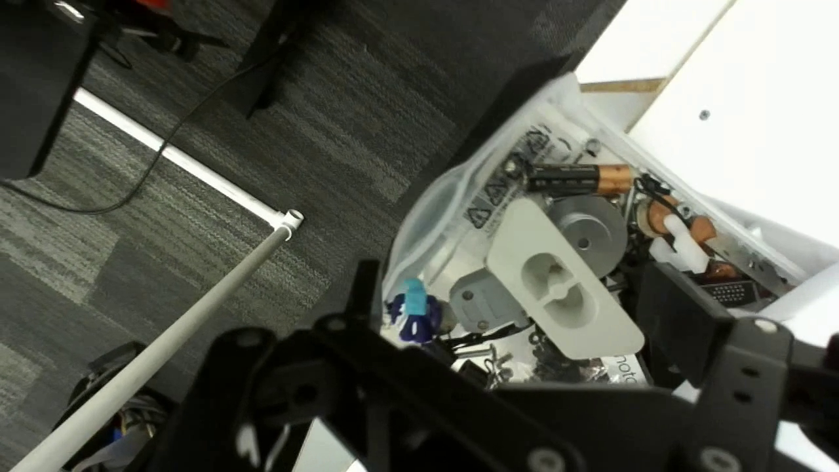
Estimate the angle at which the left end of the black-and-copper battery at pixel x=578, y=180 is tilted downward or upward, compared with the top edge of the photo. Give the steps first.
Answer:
Ends: left x=527, y=179; right x=633, y=181
Result: 1 deg up
